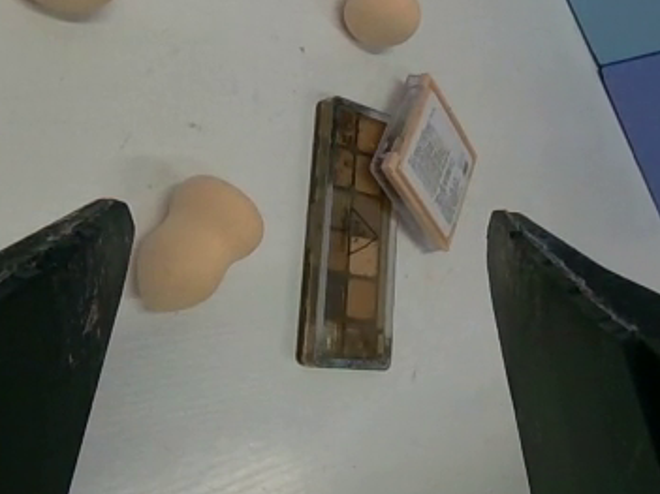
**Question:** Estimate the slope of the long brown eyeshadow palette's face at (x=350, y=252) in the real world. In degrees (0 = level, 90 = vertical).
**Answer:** 1 degree

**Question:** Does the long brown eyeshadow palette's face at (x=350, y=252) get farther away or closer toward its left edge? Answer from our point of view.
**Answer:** closer

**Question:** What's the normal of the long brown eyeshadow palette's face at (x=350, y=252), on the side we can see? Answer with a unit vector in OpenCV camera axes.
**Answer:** (0.66, -0.04, -0.75)

